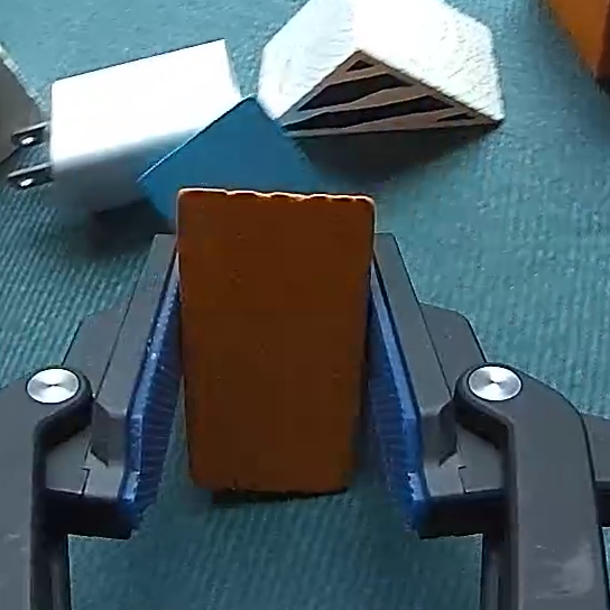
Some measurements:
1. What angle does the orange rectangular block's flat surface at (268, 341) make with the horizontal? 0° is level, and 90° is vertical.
46 deg.
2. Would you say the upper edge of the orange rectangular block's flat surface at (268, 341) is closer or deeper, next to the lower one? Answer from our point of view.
Closer.
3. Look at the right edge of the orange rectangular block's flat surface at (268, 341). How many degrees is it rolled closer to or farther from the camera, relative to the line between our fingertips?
1 deg closer.
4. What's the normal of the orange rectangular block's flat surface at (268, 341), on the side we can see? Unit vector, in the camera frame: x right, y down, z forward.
(0.02, 0.40, -0.92)
